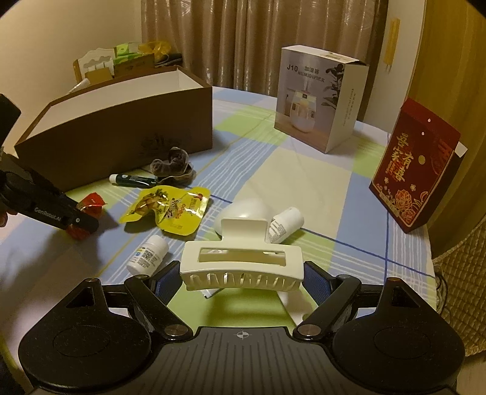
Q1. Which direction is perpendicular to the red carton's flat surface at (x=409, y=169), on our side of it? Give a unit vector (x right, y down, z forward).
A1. (-0.97, 0.13, -0.21)

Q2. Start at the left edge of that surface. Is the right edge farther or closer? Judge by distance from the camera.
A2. Closer

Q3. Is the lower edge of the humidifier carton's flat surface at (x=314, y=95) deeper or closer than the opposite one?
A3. Deeper

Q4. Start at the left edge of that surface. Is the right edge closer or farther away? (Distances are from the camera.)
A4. Closer

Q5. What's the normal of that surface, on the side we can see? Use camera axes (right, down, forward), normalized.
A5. (-0.72, 0.45, -0.52)

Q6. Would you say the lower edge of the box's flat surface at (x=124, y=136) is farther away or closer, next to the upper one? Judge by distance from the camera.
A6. Farther away

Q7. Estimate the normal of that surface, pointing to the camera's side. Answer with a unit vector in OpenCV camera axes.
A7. (0.45, 0.63, -0.63)

